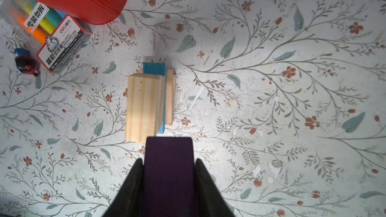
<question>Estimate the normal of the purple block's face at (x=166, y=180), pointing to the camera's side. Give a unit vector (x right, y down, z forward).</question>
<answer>[0.13, -0.45, -0.88]</answer>
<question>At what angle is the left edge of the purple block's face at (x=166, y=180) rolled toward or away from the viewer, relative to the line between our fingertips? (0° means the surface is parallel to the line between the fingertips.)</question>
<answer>0 deg</answer>
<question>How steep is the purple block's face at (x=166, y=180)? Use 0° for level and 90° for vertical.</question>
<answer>43 deg</answer>
